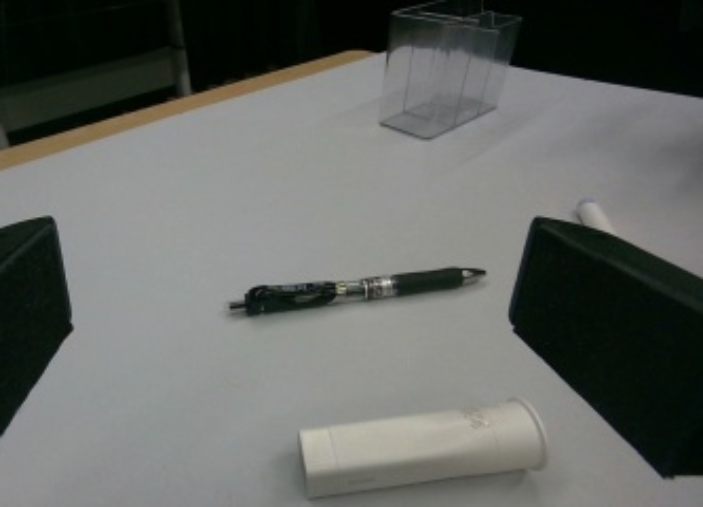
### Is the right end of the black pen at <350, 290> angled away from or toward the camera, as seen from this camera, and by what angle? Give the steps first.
Ends: right <485, 275>; left <228, 303>
Axis, left to right (right, down, forward): x=0.95, y=-0.10, z=0.29
Result: 18° away

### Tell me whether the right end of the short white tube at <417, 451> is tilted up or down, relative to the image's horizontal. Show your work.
Ends: right <546, 432>; left <302, 467>
Result: Up

